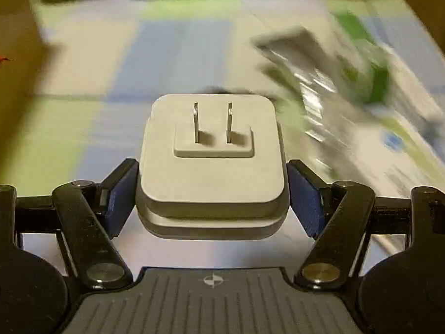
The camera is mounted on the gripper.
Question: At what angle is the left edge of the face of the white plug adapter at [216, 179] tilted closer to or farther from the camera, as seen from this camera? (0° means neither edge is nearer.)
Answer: closer by 2°

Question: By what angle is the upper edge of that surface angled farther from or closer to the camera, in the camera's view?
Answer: farther by 26°

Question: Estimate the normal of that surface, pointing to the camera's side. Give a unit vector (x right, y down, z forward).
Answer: [0.04, -0.47, -0.88]

